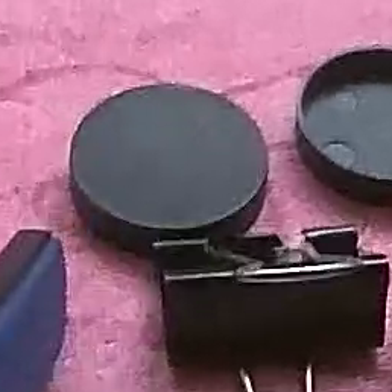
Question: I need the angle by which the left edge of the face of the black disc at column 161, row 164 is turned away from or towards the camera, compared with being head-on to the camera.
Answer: 1 degree away.

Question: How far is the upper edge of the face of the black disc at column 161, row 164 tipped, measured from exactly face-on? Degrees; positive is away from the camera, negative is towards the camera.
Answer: 42

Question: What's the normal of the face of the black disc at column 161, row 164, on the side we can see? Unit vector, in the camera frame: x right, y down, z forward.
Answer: [0.00, -0.65, -0.76]

